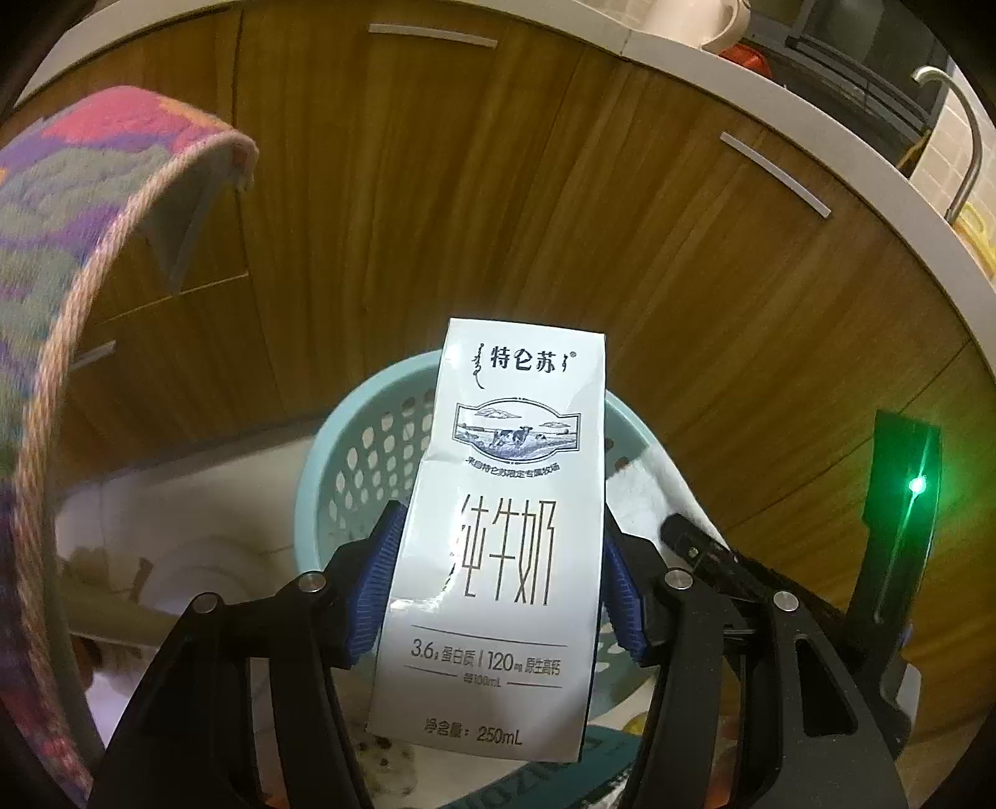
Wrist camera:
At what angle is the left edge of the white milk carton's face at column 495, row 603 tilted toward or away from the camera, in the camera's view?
Away by 1°

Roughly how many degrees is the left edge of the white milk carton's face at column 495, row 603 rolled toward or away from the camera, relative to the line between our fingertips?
Away by 1°

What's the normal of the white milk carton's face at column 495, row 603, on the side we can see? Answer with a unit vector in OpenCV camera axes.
(-0.01, -0.52, -0.85)

